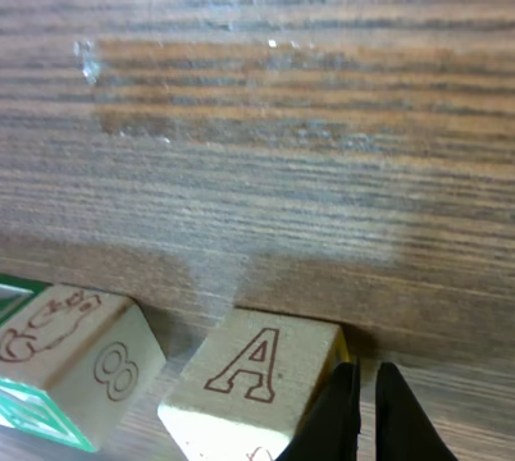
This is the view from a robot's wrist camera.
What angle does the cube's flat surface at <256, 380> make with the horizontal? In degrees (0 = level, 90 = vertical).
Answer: 88 degrees
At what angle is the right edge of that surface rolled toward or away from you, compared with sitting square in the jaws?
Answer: 5 degrees toward
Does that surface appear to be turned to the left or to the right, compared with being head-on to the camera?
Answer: left
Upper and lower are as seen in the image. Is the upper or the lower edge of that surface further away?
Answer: upper
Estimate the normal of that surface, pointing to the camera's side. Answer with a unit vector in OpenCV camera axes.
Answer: (-0.23, -0.80, -0.55)
